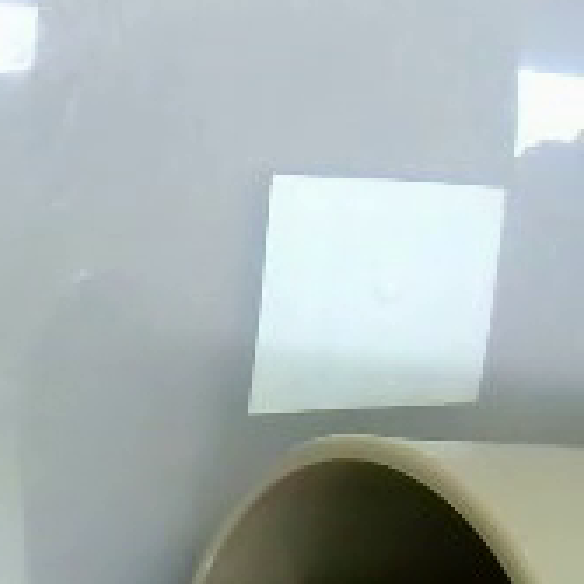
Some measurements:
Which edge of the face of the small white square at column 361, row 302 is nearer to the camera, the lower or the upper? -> Upper.
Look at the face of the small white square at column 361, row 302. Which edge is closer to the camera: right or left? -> Left.
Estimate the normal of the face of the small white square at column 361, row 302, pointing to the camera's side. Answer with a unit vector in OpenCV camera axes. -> (0.56, 0.26, -0.79)
